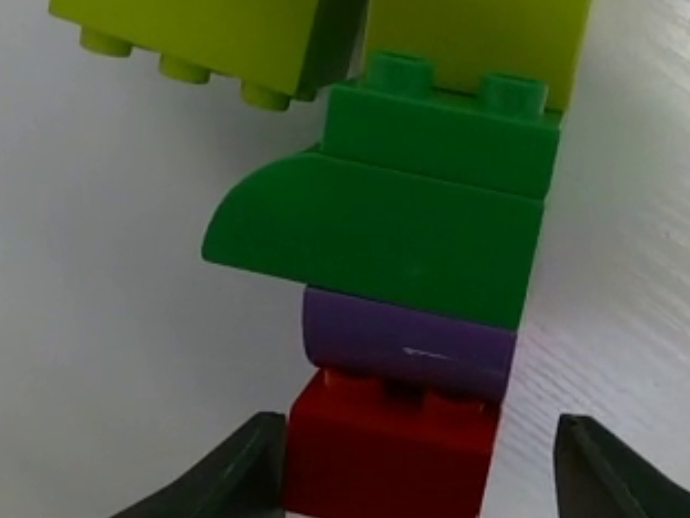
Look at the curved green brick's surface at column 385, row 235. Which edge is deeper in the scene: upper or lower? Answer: Lower
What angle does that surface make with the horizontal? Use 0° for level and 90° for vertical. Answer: 3 degrees
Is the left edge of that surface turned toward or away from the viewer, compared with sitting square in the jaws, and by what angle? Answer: Away by 8 degrees
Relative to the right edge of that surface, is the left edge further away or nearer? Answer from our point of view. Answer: Further away
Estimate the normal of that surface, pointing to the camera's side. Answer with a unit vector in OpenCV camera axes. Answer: x=-0.23, y=0.24, z=-0.94
